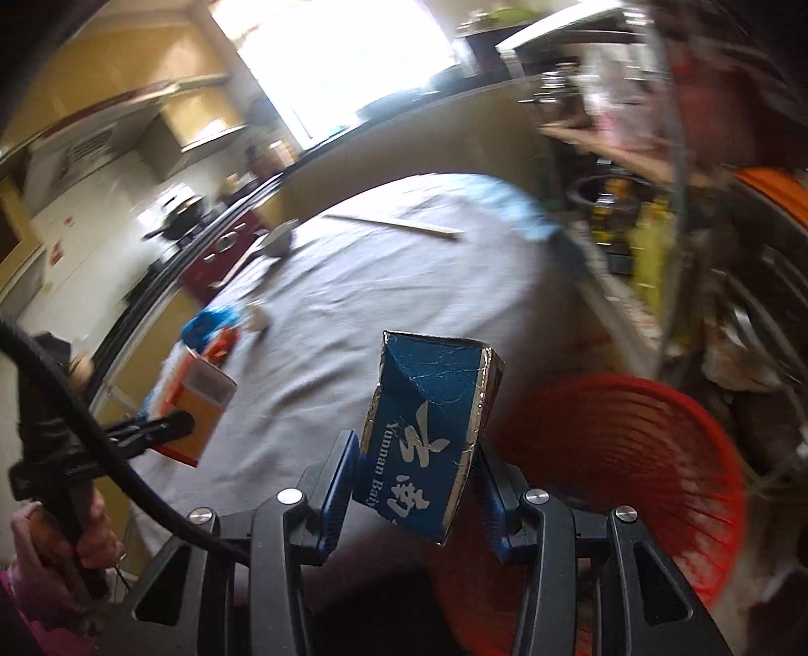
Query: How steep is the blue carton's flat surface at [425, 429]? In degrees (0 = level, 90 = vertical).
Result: 28°
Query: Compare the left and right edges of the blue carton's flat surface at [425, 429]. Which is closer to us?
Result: right
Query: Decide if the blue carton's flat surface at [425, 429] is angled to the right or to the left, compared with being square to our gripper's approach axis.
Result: left
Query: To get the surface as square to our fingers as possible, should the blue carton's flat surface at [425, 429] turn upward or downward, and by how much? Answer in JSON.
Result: {"turn": "down", "degrees": 27}
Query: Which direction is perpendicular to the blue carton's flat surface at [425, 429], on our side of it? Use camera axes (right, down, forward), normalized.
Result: (-0.45, -0.26, -0.85)
